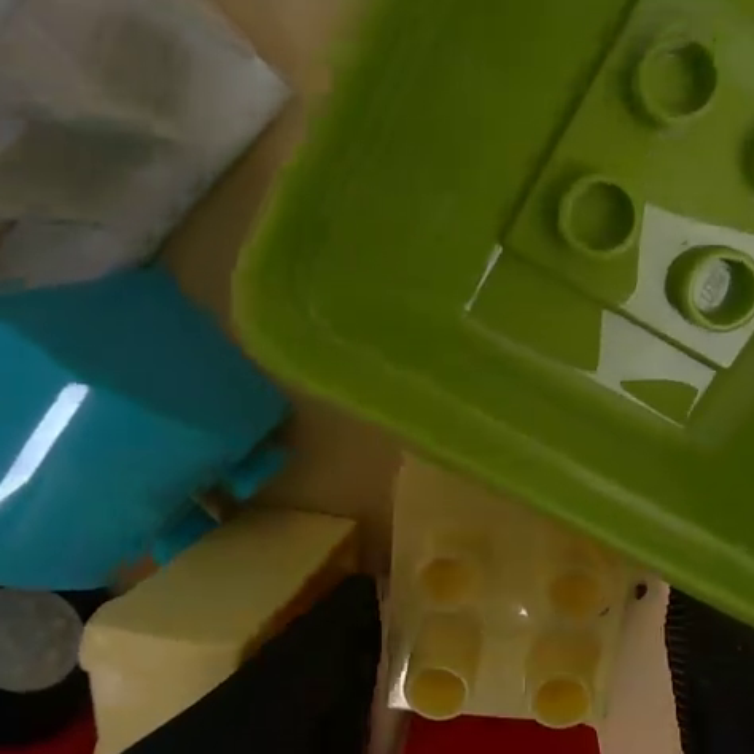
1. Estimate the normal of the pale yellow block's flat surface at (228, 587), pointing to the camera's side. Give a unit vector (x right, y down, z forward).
[0.10, -0.97, -0.22]
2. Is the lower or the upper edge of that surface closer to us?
the lower edge
